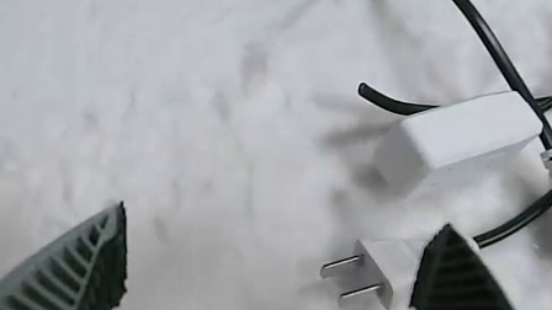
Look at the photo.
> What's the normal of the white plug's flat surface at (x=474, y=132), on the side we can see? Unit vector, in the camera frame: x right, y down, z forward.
(0.27, -0.43, -0.86)
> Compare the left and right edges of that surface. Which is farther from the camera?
right
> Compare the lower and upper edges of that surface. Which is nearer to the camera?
lower
